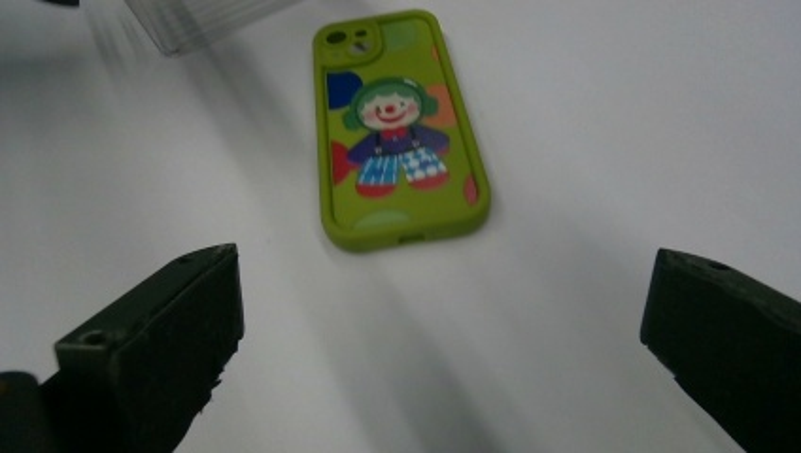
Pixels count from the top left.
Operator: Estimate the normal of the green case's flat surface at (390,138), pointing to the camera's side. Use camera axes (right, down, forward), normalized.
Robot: x=-0.09, y=-0.48, z=-0.87
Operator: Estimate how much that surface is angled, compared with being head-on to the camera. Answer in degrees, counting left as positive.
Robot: 8
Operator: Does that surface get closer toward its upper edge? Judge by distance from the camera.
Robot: No.
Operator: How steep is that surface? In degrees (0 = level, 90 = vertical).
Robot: 1 deg.
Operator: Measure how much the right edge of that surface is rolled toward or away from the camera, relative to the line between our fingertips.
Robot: 6 deg toward.
